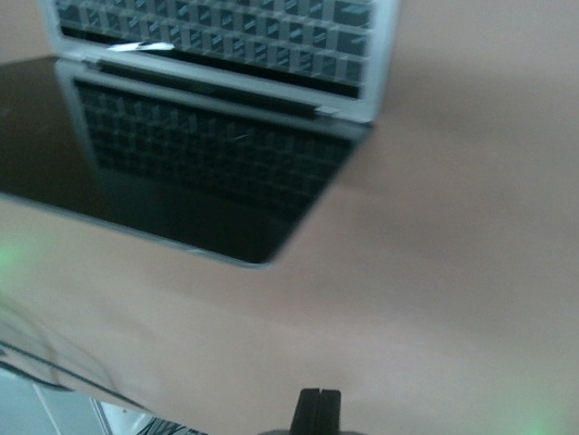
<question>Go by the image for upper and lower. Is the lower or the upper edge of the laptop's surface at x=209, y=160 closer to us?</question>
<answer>lower</answer>
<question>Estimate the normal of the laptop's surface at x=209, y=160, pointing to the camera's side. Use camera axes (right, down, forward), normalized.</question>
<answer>[0.06, -0.85, -0.52]</answer>
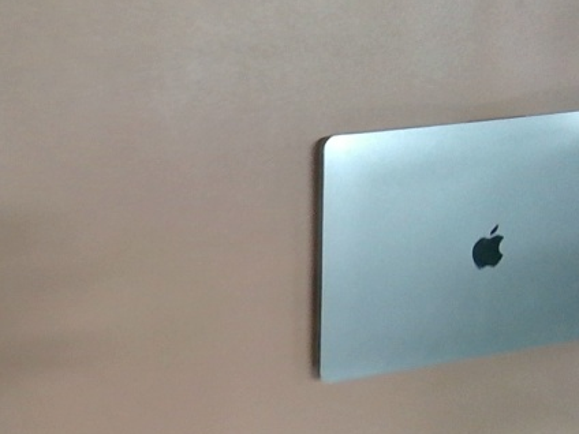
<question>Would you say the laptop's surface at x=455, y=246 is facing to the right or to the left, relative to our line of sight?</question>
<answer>right</answer>
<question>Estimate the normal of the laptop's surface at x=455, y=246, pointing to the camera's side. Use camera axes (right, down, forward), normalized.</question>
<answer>[0.41, 0.16, -0.90]</answer>
